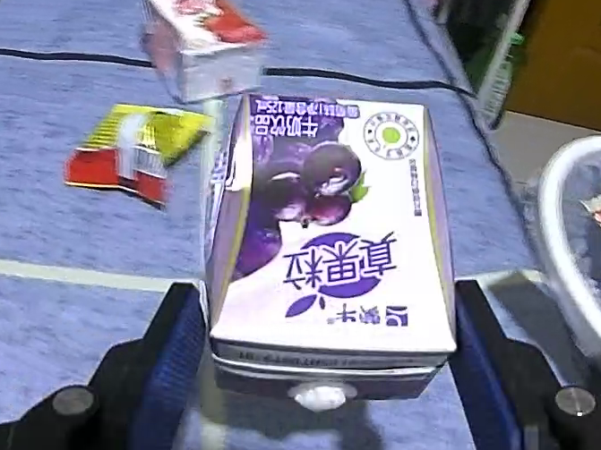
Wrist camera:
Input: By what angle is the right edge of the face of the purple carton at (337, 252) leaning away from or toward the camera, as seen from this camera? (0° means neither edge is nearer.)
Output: 6° away
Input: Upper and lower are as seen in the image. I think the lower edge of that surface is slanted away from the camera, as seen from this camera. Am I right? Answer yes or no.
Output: no
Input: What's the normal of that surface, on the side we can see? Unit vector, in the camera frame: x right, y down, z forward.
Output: x=0.03, y=-0.56, z=-0.83
